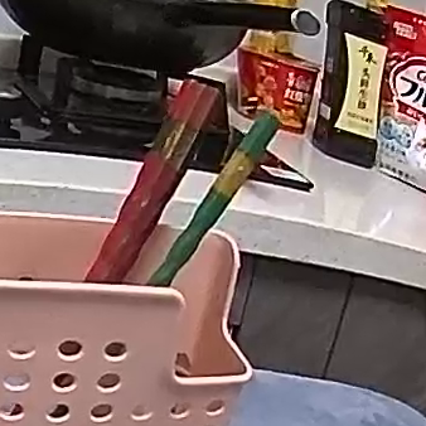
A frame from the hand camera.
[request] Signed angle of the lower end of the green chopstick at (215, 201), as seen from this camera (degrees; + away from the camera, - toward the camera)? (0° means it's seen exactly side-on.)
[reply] 0
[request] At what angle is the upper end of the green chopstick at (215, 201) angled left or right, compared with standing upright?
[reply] Right by 24 degrees.
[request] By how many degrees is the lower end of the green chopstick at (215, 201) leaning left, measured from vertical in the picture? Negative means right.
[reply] 35
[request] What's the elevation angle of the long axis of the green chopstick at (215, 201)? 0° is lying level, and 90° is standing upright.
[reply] 62 degrees.
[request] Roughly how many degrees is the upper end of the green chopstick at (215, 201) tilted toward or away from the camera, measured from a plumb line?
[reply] Away by 15 degrees.
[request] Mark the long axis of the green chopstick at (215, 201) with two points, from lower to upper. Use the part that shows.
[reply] (153, 289) and (274, 113)
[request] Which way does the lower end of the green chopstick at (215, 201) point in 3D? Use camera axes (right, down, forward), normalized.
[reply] (-0.61, 0.80, 0.01)
